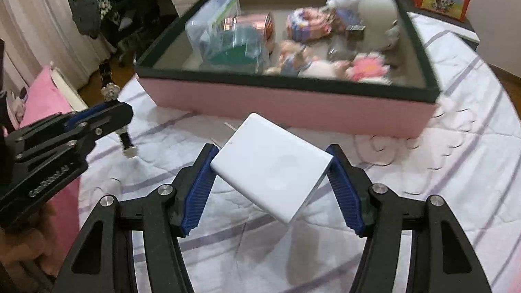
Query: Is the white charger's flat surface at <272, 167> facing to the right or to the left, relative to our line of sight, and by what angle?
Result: 7° left
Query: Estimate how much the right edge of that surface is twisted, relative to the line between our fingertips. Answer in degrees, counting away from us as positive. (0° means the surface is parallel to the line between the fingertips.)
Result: -8
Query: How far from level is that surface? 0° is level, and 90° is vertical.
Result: 9°
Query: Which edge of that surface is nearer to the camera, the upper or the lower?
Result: Lower
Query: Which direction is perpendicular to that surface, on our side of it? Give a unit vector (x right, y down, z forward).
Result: [-0.18, -0.31, -0.93]
